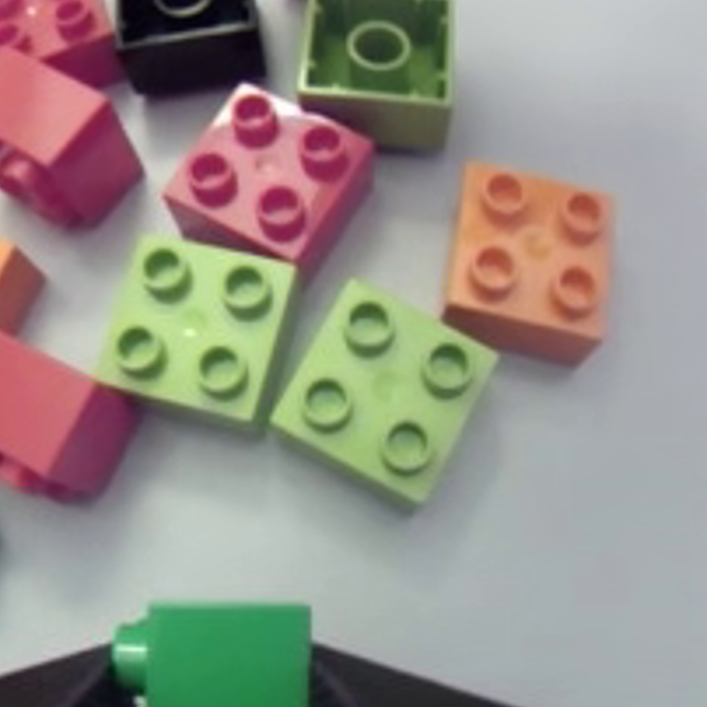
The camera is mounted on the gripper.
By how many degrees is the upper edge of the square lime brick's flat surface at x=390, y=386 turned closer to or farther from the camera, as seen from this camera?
Farther by 16°

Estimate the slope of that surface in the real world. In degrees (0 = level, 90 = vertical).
1°

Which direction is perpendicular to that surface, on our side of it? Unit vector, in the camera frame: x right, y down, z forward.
[0.00, -0.31, -0.95]

